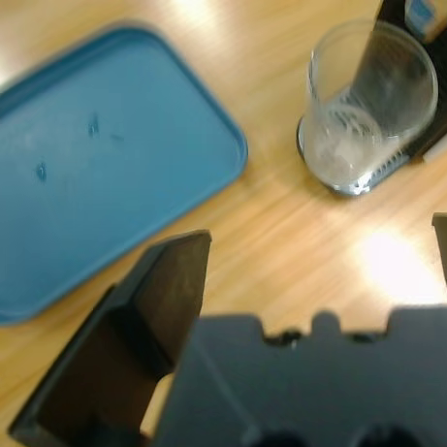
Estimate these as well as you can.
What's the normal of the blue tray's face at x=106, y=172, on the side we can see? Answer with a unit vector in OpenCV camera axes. x=-0.15, y=-0.21, z=-0.97
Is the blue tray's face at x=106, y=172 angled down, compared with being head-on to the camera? nope
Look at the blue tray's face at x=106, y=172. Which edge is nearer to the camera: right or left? right
